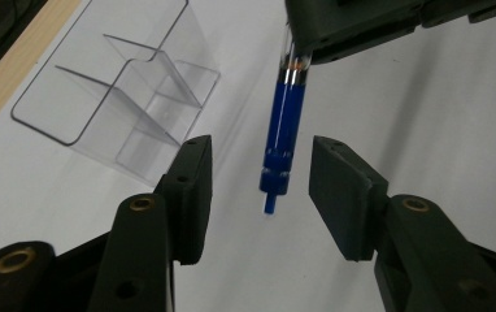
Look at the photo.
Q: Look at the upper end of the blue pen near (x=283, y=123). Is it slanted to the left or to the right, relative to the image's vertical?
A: To the right.
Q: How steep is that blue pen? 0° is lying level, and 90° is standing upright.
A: 24 degrees.
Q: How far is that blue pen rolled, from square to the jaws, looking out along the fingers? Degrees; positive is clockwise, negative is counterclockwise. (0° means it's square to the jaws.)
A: 9
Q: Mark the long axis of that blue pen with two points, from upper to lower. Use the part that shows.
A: (x=301, y=25) and (x=267, y=213)
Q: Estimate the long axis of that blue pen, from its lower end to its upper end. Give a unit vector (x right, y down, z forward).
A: [0.16, -0.98, -0.13]
